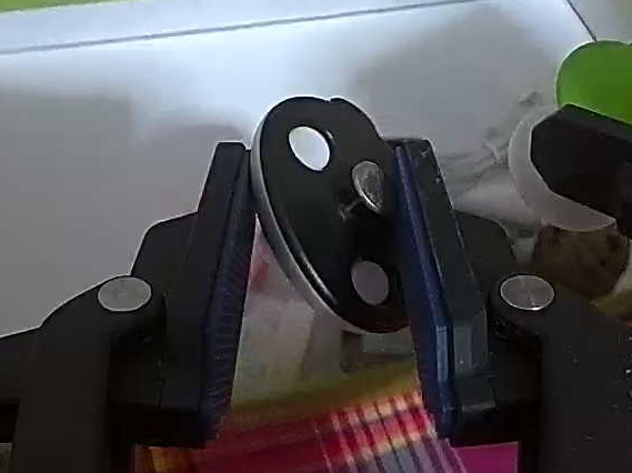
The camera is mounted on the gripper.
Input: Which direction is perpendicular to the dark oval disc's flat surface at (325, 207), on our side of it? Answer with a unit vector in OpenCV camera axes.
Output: x=0.51, y=-0.35, z=-0.78
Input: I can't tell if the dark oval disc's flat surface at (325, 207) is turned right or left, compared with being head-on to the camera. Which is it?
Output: Right.
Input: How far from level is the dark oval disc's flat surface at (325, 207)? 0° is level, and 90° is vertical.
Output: 26 deg.
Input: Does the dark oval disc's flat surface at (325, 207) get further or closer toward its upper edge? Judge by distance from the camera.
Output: Further.
